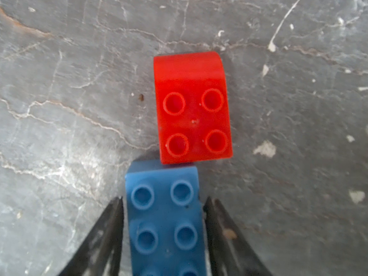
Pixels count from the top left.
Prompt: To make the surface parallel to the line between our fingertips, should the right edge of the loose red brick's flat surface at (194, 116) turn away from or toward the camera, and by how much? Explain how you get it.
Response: Normal (right, down, forward): x=0.10, y=0.19, z=-0.98
Line between the fingertips: x=1.00, y=0.00, z=0.07
Result: turn it 2 degrees toward the camera

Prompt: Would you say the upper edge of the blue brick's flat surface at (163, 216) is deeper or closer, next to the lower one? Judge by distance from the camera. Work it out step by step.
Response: Normal (right, down, forward): x=0.10, y=0.07, z=-0.99
Result: closer

